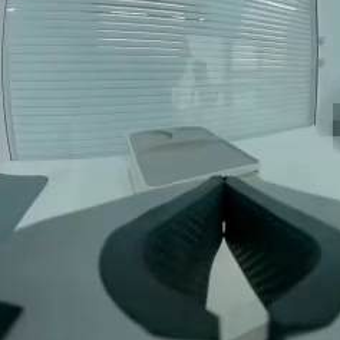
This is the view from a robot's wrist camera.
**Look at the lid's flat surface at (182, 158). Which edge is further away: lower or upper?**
the upper edge

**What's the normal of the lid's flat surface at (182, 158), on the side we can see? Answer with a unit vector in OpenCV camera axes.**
x=-0.03, y=-0.88, z=-0.47

